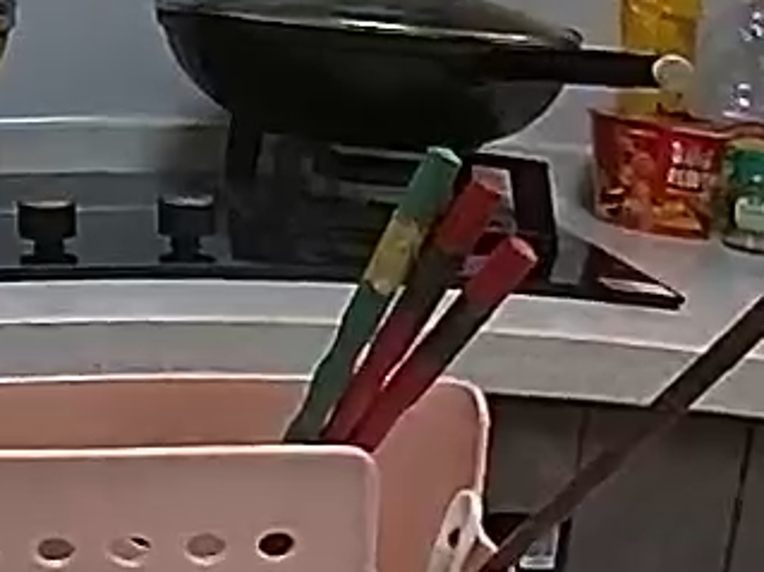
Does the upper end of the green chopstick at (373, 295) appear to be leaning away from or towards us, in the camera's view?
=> Towards us
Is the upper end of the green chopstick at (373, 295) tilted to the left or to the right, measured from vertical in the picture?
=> To the right
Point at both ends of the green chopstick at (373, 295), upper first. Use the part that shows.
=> (447, 147) and (298, 444)
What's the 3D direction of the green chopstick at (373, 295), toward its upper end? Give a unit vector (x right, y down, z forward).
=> [0.45, -0.88, -0.17]
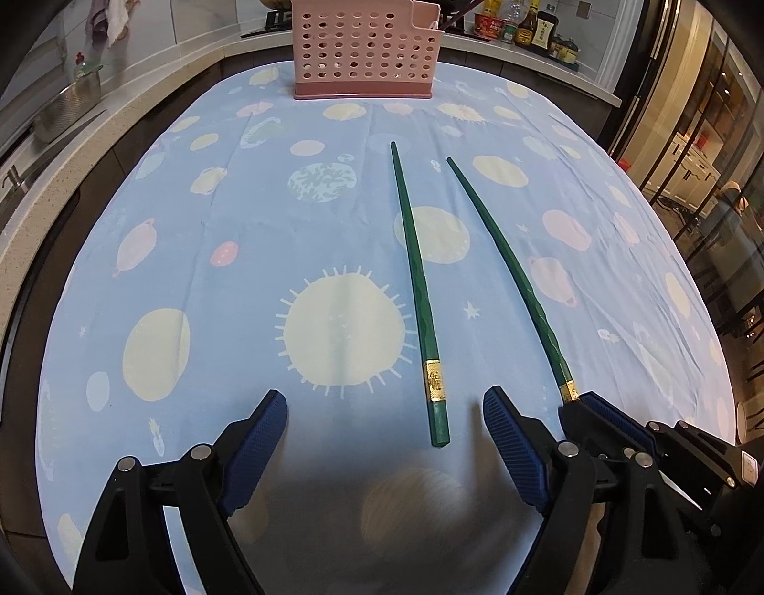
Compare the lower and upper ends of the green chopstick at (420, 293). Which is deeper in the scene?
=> The upper end
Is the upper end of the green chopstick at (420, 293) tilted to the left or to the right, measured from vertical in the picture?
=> To the left
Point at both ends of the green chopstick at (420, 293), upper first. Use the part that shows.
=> (392, 142) and (441, 447)
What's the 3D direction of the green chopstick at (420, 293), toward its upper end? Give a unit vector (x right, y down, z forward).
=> [-0.07, -0.85, 0.53]
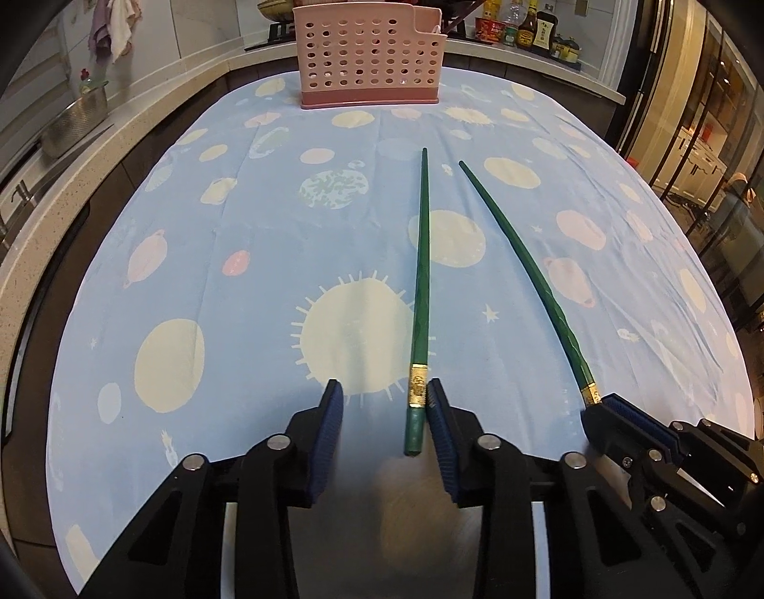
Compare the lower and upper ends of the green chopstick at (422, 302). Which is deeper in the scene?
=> The upper end
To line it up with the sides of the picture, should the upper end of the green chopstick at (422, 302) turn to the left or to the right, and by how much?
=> Turn it 2 degrees to the left
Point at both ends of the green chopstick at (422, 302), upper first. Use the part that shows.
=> (424, 148) and (411, 456)
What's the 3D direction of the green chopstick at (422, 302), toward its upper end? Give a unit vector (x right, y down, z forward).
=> [0.11, -0.83, 0.55]
